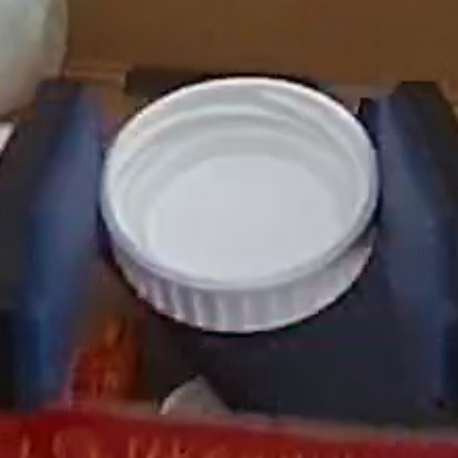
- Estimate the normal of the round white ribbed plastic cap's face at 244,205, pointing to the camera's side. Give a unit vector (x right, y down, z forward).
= (-0.02, -0.49, -0.87)
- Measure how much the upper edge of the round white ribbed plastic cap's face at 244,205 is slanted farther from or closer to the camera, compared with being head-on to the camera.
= farther by 30 degrees
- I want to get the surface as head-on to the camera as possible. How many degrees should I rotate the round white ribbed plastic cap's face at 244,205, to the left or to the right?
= turn it right by 1 degree
